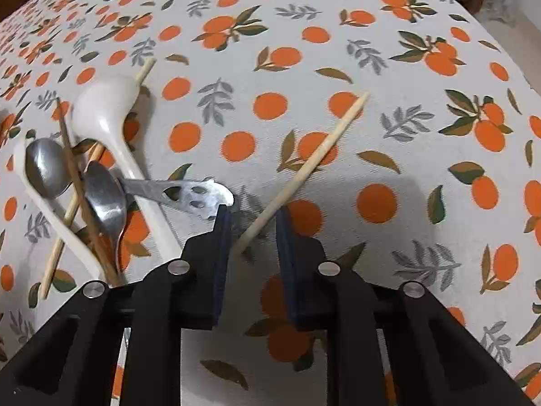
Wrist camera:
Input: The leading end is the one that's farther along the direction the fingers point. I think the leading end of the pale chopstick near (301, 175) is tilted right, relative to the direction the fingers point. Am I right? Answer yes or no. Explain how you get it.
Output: Ends: upper (368, 92); lower (231, 254)
Axis, lower to upper (right, down, forward): [0.65, -0.74, 0.18]
Fingers: [-0.06, -0.44, 0.89]
Result: Yes.
